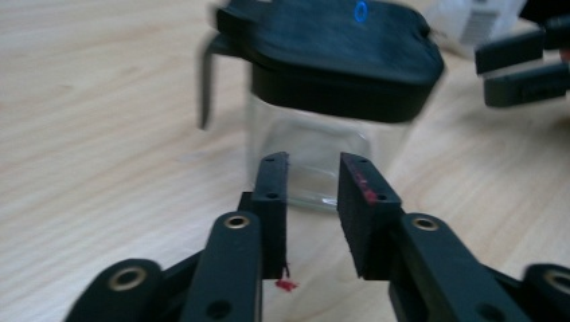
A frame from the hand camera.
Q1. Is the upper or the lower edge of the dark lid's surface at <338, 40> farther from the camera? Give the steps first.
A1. Normal (right, down, forward): [0.07, -0.63, -0.77]
Result: the upper edge

